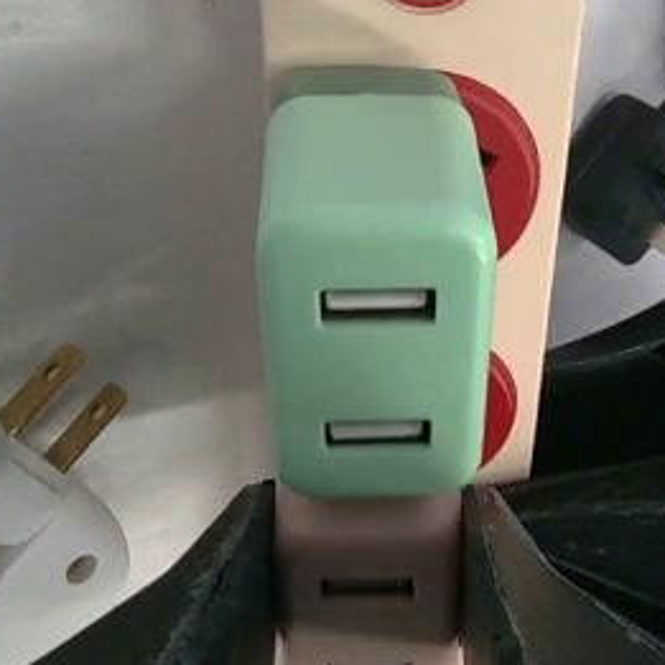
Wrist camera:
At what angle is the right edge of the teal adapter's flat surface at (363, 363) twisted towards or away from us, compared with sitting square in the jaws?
away from us by 4°
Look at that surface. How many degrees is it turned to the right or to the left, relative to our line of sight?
to the right by 2°
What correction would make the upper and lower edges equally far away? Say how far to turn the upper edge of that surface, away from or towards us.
turn it away from us by 36°
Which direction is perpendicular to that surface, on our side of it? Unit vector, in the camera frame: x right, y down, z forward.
x=0.01, y=0.56, z=-0.83
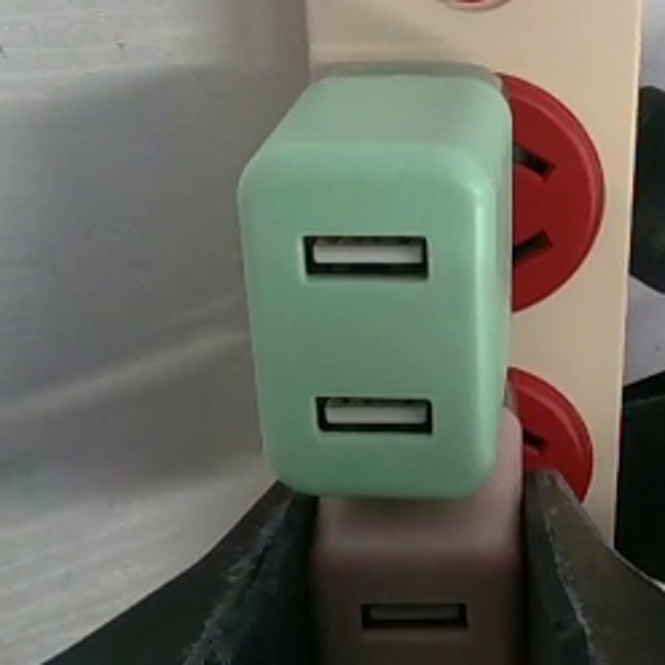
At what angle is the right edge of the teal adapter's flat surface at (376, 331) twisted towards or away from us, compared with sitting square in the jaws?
away from us by 2°
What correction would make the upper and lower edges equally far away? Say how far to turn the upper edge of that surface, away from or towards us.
turn it away from us by 26°
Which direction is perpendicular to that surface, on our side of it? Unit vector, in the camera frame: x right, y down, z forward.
x=-0.08, y=0.44, z=-0.90
